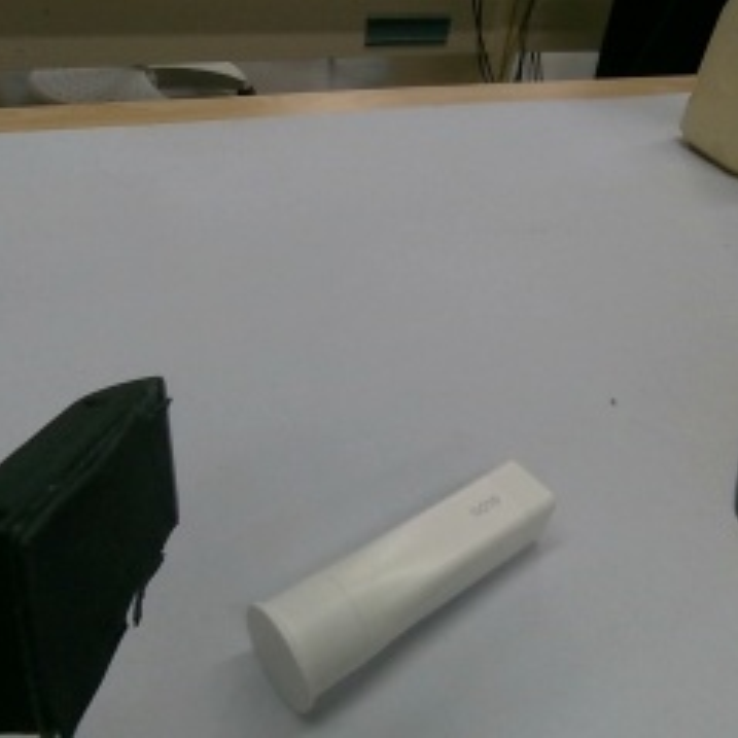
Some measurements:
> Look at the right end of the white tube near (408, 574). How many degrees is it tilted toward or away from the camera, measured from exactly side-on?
29° away from the camera
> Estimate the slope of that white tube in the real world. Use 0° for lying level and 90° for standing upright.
2°
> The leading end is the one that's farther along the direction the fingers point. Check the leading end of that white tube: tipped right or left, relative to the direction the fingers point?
right
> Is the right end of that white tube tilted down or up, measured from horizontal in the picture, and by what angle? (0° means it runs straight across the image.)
33° up
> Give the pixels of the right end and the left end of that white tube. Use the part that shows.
(544, 486) and (264, 668)
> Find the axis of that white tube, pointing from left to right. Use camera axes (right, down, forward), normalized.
x=0.78, y=-0.32, z=0.53
